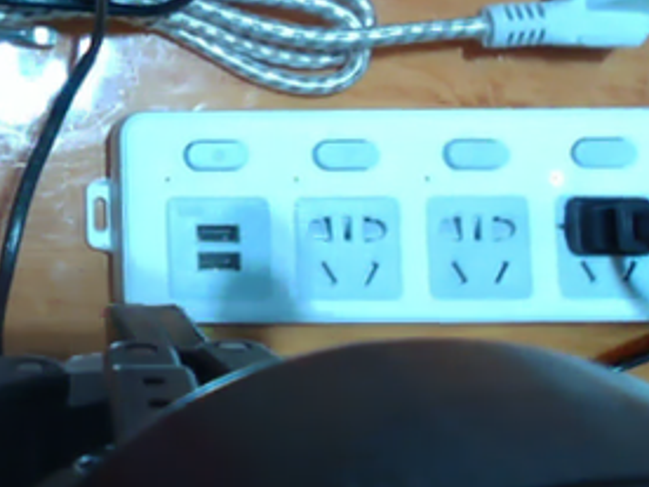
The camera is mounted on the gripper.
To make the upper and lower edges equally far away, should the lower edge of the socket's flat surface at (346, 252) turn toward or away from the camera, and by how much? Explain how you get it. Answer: Normal (right, down, forward): [0.28, 0.09, -0.96]
Result: turn it toward the camera by 6°
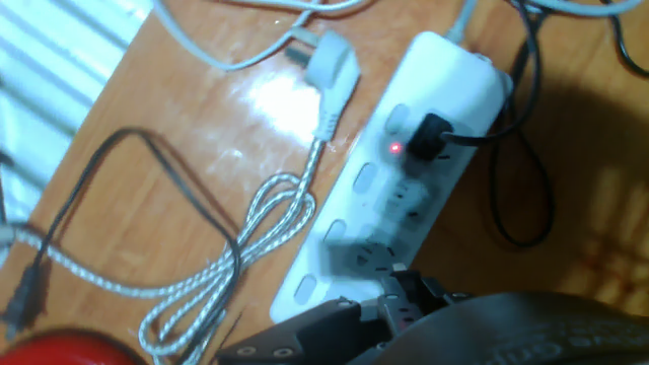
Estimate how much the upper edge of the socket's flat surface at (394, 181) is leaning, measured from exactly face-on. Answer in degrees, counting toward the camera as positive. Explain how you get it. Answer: Normal (right, down, forward): [-0.03, 0.12, -0.99]
Result: 7
